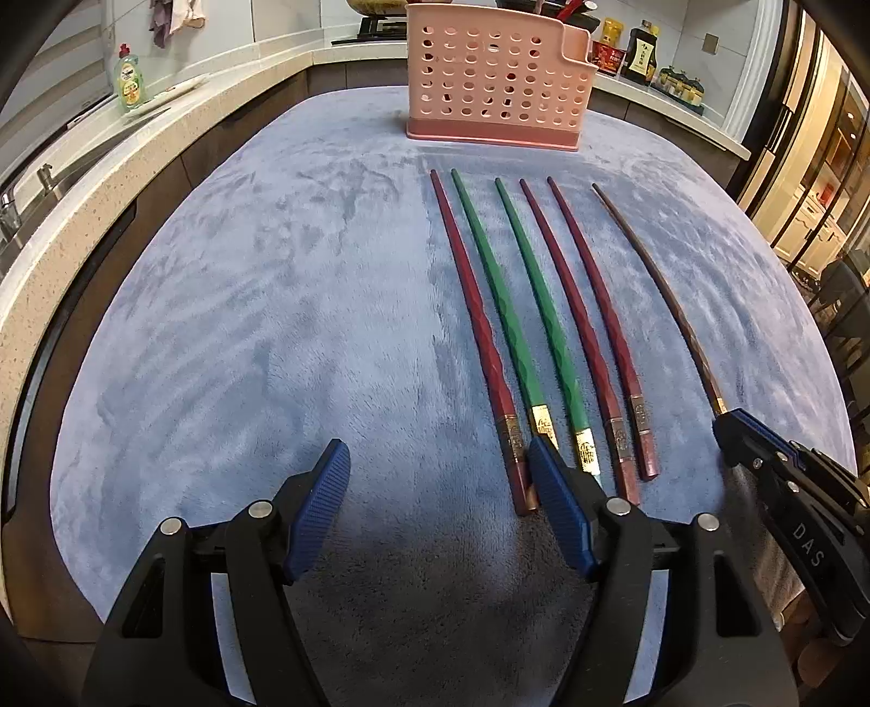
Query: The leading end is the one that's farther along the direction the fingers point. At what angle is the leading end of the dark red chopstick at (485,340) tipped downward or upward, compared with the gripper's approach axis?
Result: 42 deg up
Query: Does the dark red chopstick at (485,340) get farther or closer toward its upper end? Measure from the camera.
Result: farther
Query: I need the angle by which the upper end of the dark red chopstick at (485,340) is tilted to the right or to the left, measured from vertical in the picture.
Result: 16 deg left
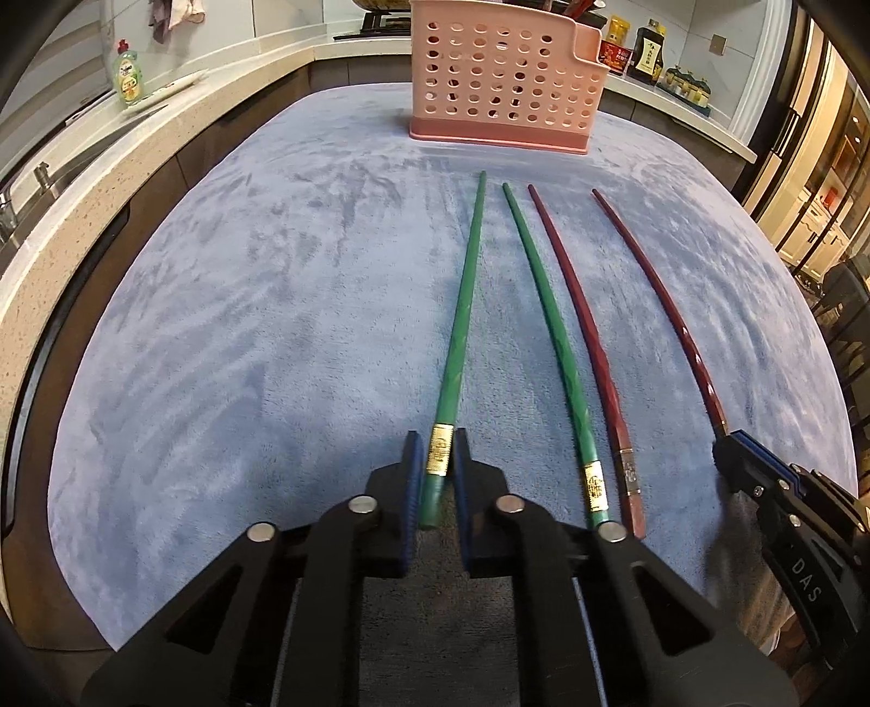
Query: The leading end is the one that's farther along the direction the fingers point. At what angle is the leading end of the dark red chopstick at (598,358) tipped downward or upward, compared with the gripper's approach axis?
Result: 42 deg up
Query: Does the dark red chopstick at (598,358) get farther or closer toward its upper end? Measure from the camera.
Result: farther
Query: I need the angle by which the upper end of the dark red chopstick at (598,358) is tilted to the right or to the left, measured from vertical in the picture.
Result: 17 deg left
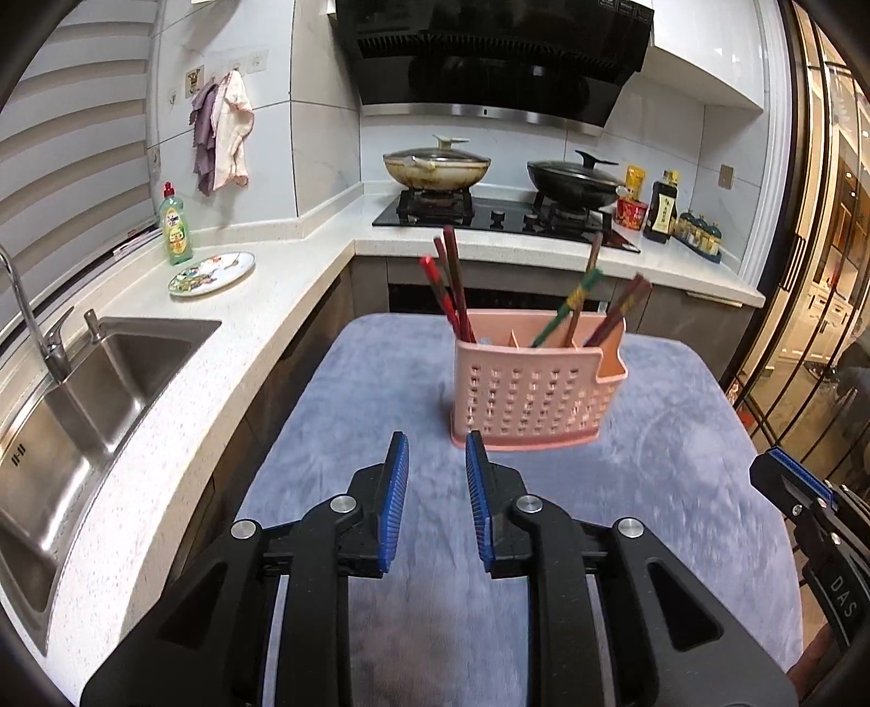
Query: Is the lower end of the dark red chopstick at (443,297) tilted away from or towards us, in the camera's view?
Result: away
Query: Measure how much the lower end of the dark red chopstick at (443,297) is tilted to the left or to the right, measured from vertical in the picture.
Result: 25 deg right
